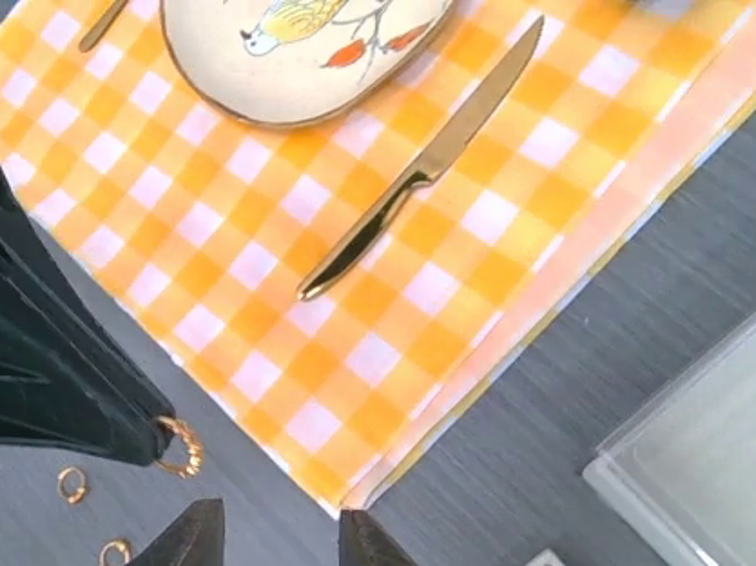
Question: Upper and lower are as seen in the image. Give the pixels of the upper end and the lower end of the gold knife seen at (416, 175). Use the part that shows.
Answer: (551, 27) and (302, 300)

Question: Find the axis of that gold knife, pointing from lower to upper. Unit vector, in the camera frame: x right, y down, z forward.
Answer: [0.68, -0.72, 0.13]

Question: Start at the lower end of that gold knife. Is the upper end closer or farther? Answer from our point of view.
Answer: farther

